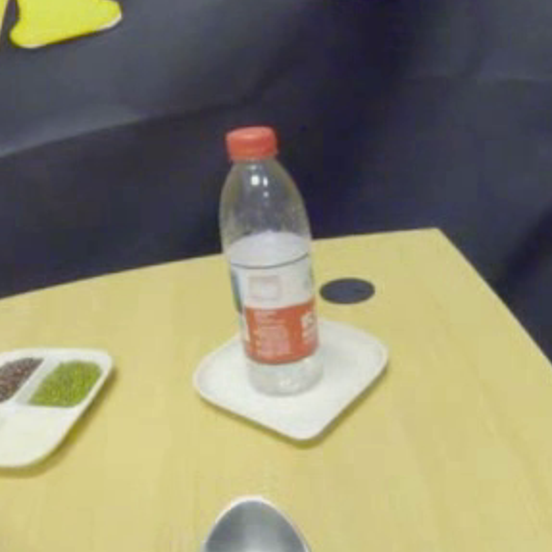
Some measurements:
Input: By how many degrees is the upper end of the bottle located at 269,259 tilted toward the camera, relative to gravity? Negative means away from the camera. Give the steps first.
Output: Ends: upper 248,127; lower 289,394
Axis, lower to upper (right, down, forward): [-0.12, -0.94, -0.32]
Up: [-0.13, -0.90, -0.42]
Result: -6
